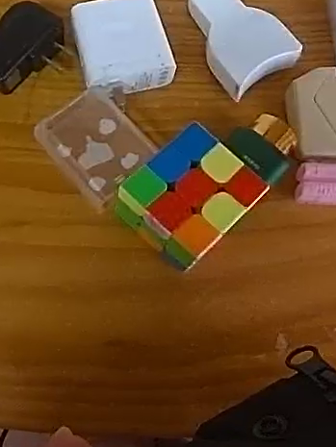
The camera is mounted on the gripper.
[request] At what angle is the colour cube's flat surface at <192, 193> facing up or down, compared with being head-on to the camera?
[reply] 16° up
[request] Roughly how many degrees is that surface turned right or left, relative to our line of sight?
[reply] 9° right
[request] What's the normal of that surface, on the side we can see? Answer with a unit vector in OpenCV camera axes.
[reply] (0.12, -0.23, -0.97)
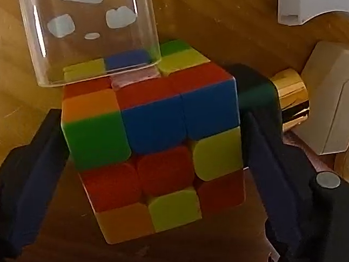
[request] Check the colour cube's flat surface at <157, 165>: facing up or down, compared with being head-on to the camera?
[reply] down
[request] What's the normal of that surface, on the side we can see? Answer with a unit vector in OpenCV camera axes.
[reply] (0.25, 0.45, -0.86)
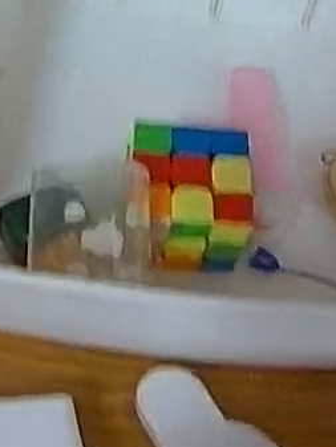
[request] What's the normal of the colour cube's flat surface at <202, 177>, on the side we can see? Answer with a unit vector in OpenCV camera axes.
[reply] (0.16, -0.46, -0.87)
